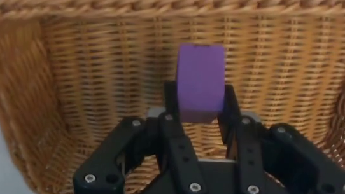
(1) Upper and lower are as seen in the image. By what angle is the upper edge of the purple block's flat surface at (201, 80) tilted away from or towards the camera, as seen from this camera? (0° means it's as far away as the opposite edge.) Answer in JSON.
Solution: {"direction": "away", "degrees": 24}
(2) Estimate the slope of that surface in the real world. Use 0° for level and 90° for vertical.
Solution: 54 deg
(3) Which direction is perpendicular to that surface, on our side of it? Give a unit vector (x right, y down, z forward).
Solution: [0.04, -0.36, -0.93]
